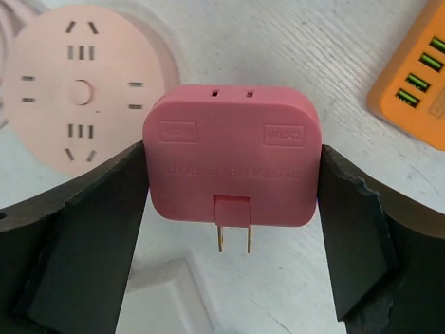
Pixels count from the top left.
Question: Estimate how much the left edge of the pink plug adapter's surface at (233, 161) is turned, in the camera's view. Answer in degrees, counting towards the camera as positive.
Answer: -8

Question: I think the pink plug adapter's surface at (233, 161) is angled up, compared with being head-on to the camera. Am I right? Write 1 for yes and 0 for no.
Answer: 0

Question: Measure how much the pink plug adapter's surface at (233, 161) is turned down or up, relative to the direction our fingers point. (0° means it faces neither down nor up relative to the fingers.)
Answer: 28 degrees up

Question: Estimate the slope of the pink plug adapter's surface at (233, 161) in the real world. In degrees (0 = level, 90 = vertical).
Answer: 17 degrees

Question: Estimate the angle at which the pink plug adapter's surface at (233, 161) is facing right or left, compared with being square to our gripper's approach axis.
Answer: 5 degrees left

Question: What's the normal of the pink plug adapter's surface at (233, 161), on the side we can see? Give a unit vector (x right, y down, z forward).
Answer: (-0.14, 0.51, -0.85)

